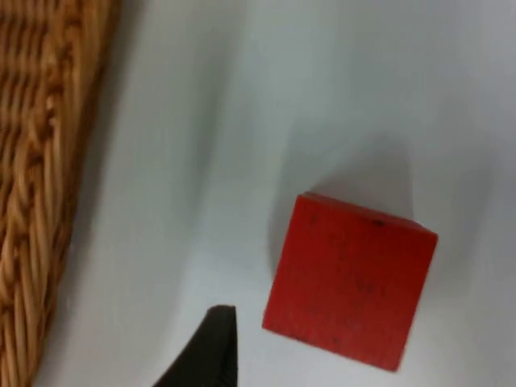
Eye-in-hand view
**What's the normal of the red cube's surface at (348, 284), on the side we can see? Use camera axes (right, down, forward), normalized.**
(-0.16, 0.00, -0.99)

